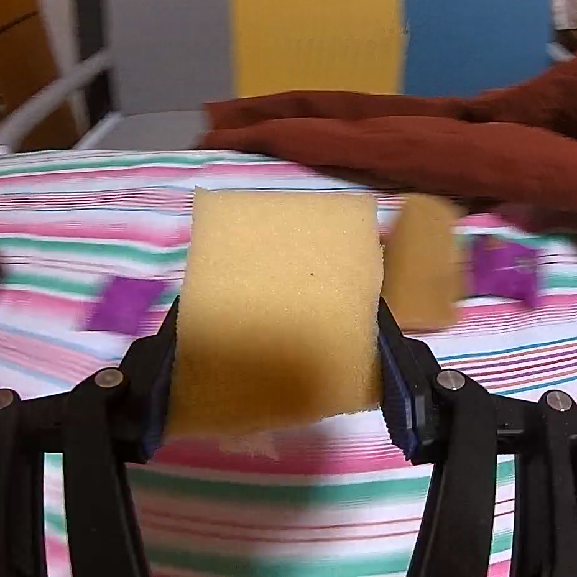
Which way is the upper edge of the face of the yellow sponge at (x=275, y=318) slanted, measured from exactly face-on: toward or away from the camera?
Away from the camera.
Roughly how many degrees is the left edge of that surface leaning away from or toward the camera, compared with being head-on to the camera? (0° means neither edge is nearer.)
Toward the camera by 6°.
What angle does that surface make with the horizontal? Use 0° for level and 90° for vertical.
25°.
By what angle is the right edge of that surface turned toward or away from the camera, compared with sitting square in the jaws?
Away from the camera by 6°.
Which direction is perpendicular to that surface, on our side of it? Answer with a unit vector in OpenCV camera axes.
(0.13, -0.27, -0.95)
